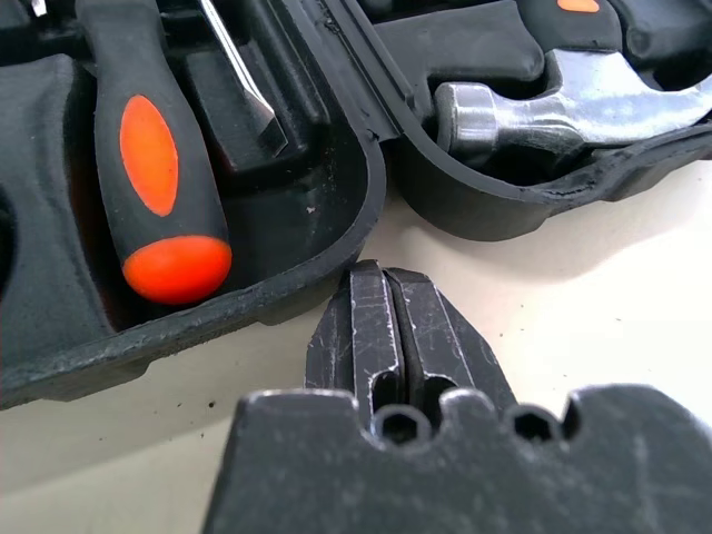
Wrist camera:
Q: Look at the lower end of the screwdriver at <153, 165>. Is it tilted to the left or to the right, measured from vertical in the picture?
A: right
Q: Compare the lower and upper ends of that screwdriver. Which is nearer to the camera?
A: lower
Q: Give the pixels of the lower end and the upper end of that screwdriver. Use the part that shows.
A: <184, 303> and <117, 0>
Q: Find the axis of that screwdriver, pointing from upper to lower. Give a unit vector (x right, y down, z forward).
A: (0.36, 0.84, -0.40)
